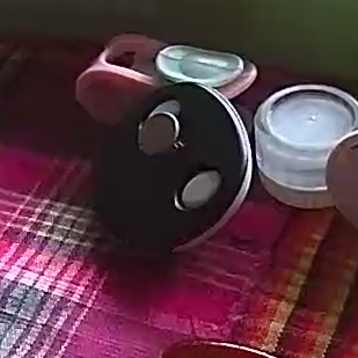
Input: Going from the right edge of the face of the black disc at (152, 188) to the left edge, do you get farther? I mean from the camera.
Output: yep
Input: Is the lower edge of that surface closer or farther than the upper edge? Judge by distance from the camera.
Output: closer
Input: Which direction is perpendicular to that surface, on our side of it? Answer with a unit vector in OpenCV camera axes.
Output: x=-0.51, y=-0.45, z=-0.73
